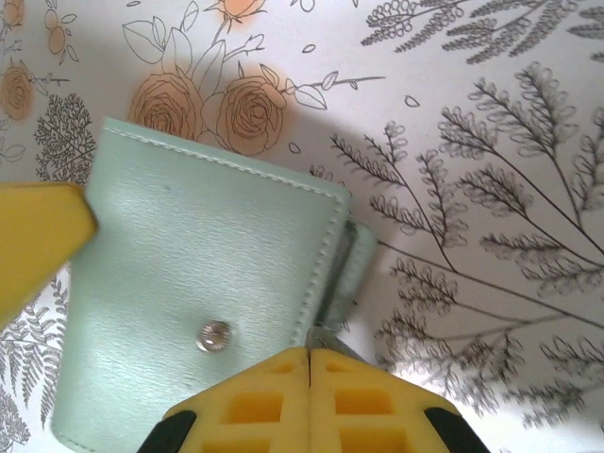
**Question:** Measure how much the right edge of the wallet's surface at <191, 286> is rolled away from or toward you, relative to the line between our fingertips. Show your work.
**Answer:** Normal (right, down, forward): x=-0.13, y=0.13, z=-0.98
Line between the fingertips: x=1.00, y=-0.02, z=-0.01
Result: Toward me by 7 degrees.

